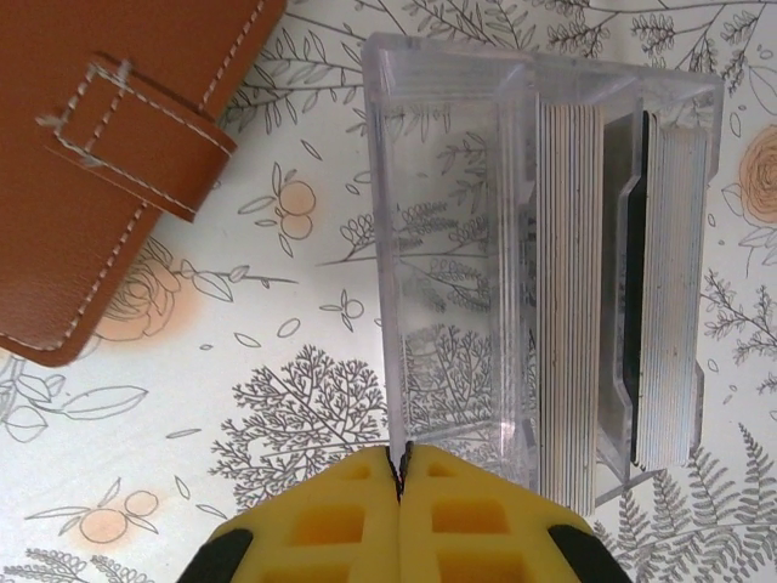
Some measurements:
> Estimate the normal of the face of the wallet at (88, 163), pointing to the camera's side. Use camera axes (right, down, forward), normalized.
(0.29, 0.12, -0.95)
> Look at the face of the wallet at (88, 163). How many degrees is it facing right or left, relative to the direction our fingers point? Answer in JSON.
{"direction": "right", "degrees": 18}
